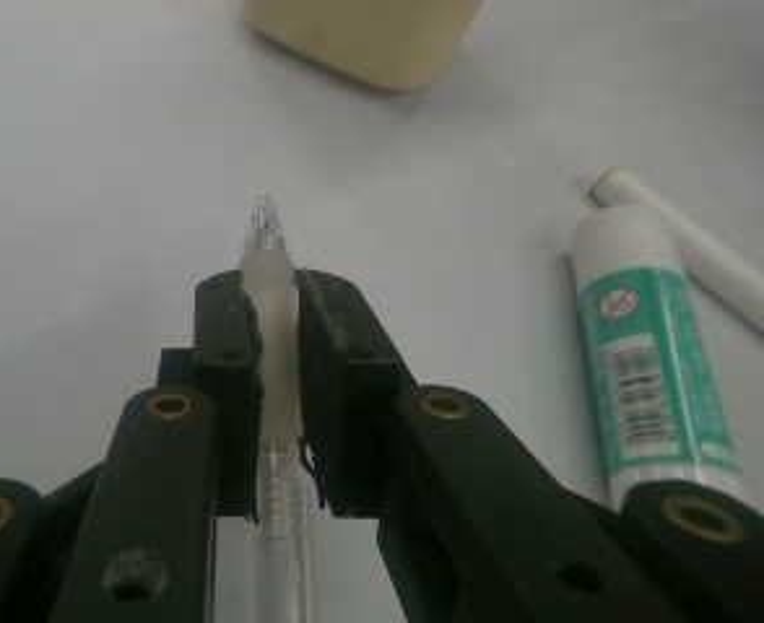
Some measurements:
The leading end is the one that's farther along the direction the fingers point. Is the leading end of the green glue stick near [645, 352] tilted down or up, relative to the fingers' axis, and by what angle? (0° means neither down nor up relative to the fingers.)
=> Up by 41 degrees.
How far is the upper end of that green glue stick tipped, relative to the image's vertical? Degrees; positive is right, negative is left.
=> -12
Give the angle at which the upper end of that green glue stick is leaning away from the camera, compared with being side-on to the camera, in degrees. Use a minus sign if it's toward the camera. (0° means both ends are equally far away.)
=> 30
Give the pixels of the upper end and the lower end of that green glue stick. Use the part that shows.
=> [615, 206] and [679, 509]
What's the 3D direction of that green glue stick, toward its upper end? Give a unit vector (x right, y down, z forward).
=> [0.05, -0.83, 0.55]
